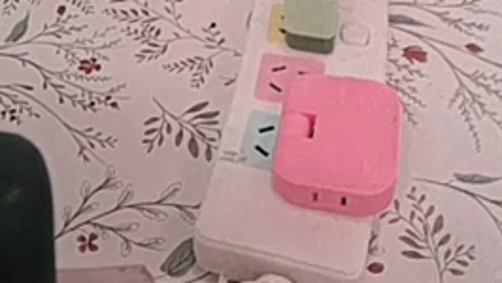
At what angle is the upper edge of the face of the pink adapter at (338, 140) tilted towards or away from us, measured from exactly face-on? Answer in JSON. {"direction": "away", "degrees": 39}
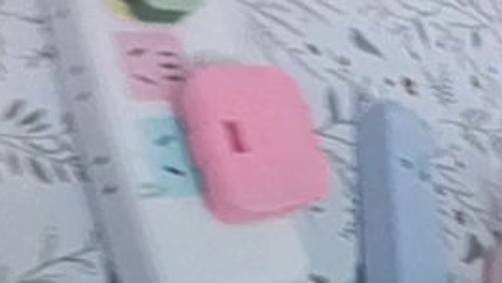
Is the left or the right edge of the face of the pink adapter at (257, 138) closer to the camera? left
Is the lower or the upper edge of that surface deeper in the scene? upper
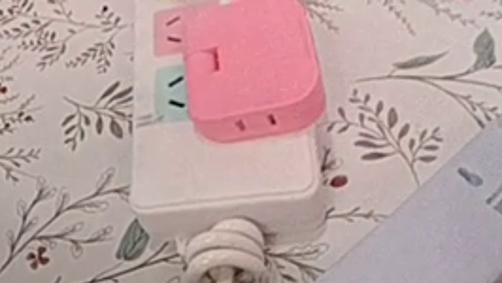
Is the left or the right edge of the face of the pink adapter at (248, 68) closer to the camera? right
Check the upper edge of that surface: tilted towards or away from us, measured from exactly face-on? away
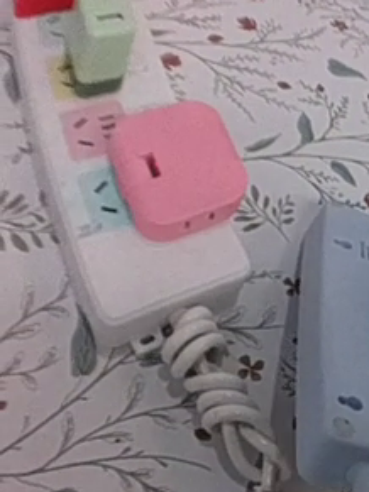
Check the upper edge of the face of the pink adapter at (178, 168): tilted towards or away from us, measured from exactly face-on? away
